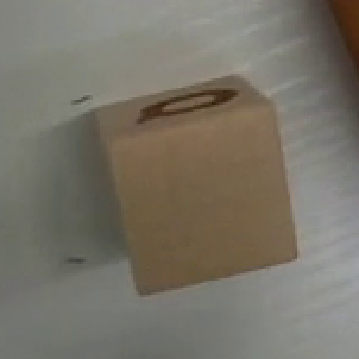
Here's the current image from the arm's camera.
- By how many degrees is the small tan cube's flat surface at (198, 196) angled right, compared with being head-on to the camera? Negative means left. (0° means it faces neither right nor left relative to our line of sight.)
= 9
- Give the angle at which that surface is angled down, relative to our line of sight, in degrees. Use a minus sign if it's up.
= 15
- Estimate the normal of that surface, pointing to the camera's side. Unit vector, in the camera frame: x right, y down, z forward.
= x=0.13, y=0.25, z=-0.96
